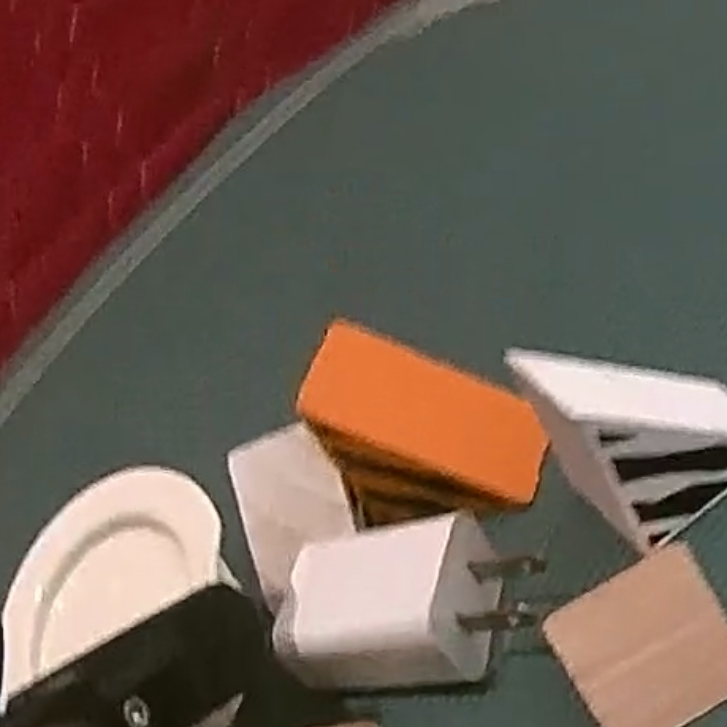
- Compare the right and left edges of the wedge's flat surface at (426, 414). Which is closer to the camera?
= The left edge.
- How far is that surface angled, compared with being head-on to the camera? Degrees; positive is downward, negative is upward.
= -37
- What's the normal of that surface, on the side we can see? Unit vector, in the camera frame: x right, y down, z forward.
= (0.24, -0.61, -0.75)
